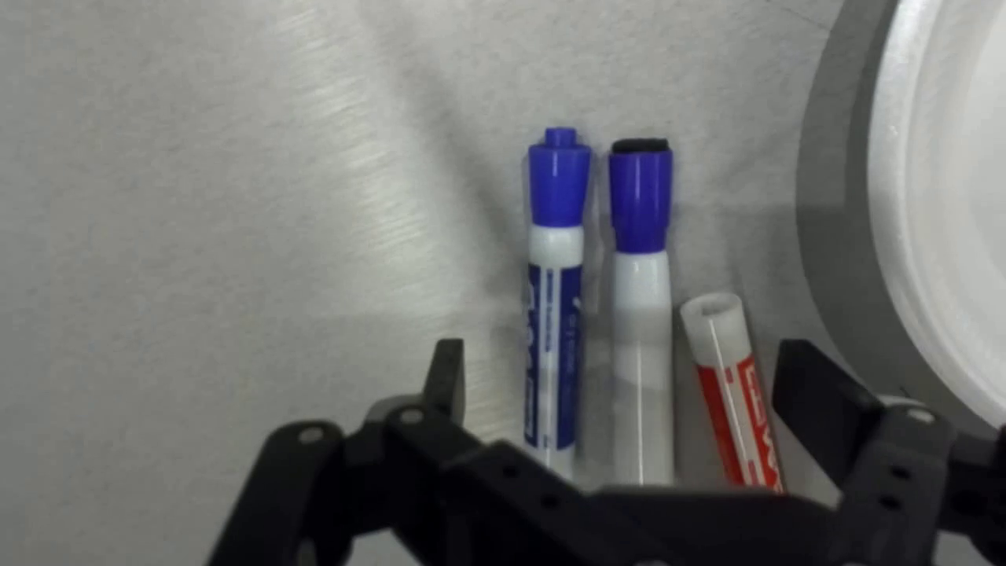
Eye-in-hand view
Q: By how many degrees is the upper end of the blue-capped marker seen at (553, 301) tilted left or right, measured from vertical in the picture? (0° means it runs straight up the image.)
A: 2 deg right
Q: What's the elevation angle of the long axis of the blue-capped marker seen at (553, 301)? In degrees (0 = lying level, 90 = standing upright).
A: 1 deg
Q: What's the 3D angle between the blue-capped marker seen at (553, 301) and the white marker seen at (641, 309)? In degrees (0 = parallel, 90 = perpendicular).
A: 7 deg
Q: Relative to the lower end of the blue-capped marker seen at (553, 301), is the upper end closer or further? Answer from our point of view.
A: Closer
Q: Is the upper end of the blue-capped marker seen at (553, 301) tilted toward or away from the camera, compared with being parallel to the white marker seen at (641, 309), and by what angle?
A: 4 deg away from the camera
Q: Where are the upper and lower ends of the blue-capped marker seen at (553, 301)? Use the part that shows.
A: (558, 128) and (548, 477)
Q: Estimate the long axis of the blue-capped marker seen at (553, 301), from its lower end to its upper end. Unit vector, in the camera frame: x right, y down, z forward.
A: x=0.00, y=-0.95, z=-0.30
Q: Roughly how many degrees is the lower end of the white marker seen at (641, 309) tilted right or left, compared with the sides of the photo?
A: 0 deg
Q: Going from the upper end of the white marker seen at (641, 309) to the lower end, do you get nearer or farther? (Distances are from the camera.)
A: Farther
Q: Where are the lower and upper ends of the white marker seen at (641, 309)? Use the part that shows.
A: (642, 484) and (641, 139)
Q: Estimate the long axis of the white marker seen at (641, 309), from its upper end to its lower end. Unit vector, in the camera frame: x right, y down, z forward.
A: x=0.09, y=0.93, z=0.36
